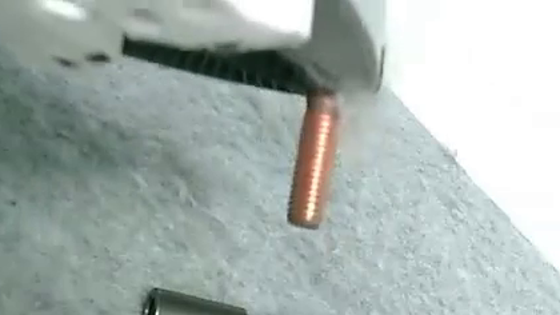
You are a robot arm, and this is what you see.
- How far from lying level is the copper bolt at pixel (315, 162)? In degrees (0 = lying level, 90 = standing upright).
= 45 degrees
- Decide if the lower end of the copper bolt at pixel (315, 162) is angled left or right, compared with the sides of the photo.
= Left
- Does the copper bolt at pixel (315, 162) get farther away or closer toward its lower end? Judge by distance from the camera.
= Closer
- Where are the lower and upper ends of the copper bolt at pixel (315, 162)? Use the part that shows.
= (303, 227) and (327, 93)
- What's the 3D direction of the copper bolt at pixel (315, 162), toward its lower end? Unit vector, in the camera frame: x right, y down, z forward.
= x=-0.18, y=0.97, z=-0.17
